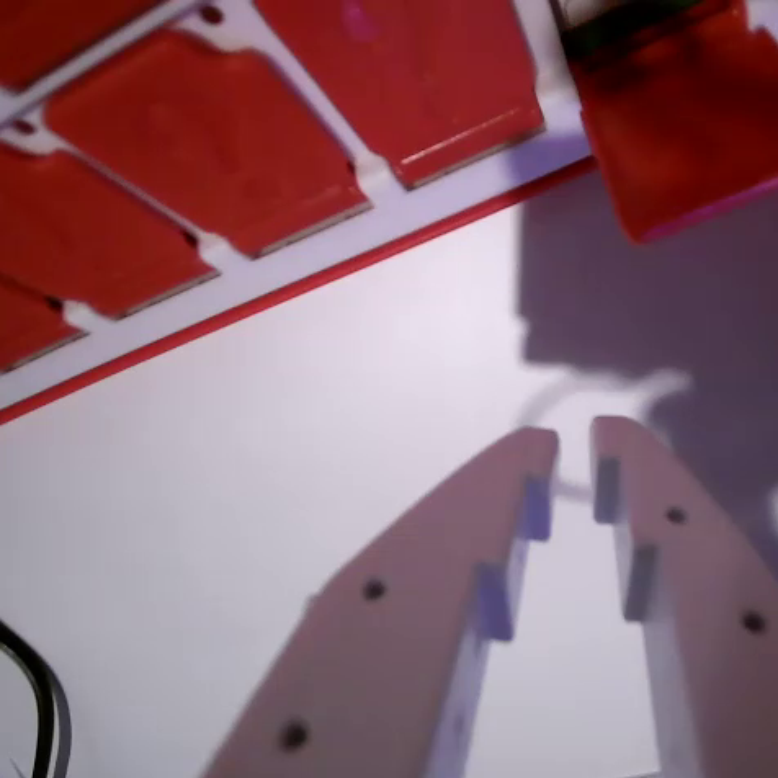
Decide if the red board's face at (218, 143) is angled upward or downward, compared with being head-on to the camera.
Down.
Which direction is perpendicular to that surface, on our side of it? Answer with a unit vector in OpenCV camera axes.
[0.15, 0.88, -0.44]
